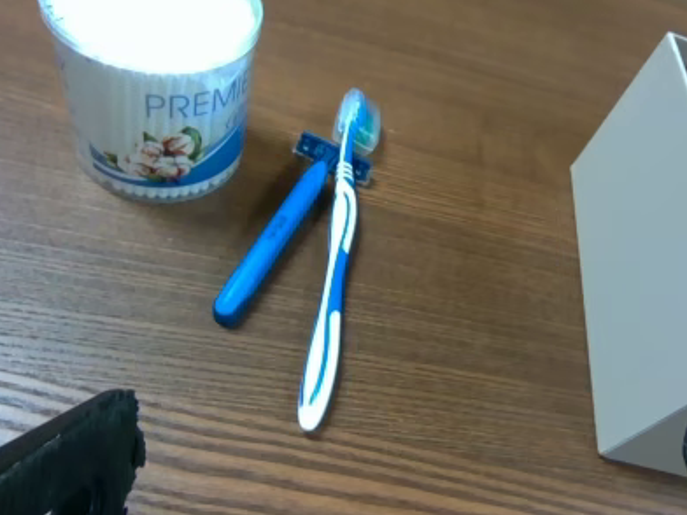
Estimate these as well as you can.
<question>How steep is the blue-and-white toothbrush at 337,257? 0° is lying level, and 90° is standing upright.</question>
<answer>4 degrees</answer>
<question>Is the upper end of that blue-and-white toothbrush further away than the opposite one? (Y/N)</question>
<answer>Y</answer>
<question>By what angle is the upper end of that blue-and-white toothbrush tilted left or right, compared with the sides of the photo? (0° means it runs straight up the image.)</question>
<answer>8 degrees right</answer>
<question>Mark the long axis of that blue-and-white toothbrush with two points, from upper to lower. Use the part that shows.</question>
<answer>359,90 and 314,432</answer>
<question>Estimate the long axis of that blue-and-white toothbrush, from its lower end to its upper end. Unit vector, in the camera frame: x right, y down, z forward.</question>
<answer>x=0.10, y=-0.84, z=0.54</answer>
